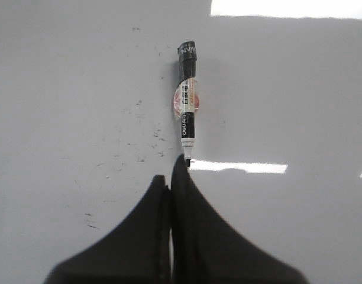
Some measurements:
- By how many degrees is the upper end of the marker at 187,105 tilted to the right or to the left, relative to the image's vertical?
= 0 deg
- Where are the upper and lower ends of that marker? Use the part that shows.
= 186,41 and 187,167
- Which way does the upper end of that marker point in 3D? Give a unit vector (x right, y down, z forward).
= x=-0.01, y=-1.00, z=0.06
